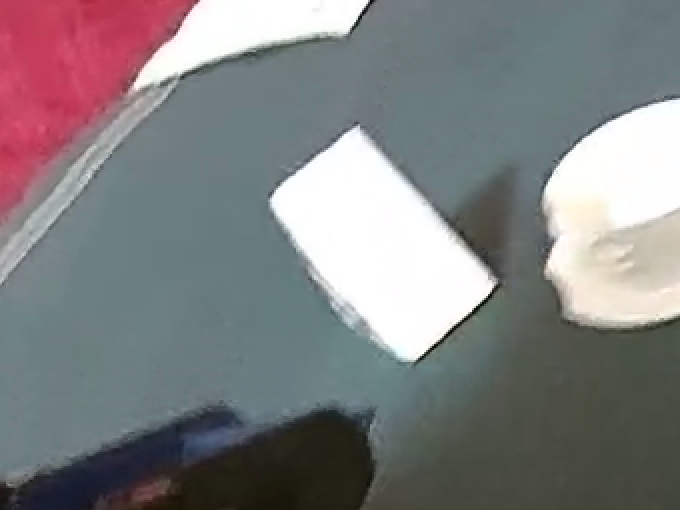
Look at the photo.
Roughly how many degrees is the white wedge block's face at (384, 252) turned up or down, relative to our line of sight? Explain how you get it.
Normal (right, down, forward): x=-0.06, y=-0.29, z=-0.96
Result: 17° up
